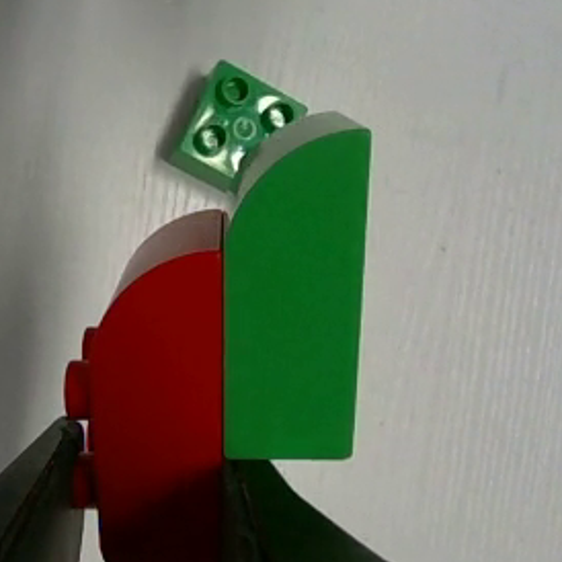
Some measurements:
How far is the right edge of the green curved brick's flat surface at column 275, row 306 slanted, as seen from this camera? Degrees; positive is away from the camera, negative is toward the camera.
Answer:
3
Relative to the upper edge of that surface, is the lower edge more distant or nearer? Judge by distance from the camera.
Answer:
More distant.
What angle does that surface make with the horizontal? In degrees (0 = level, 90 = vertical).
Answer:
21 deg.
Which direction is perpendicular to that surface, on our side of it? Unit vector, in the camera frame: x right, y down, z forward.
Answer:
(0.05, 0.21, -0.98)
